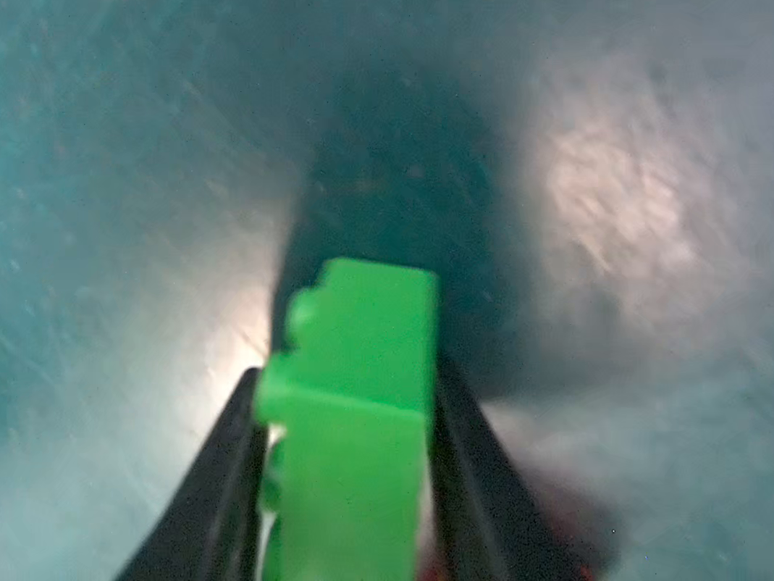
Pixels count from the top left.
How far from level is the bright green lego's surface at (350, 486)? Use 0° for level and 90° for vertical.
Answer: 2°
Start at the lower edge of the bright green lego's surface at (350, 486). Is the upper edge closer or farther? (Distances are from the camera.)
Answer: closer
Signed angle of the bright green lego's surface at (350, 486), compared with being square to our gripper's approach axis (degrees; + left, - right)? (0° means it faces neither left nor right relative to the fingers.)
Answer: 10
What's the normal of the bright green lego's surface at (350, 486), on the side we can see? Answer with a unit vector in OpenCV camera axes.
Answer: [-0.06, 0.51, -0.86]
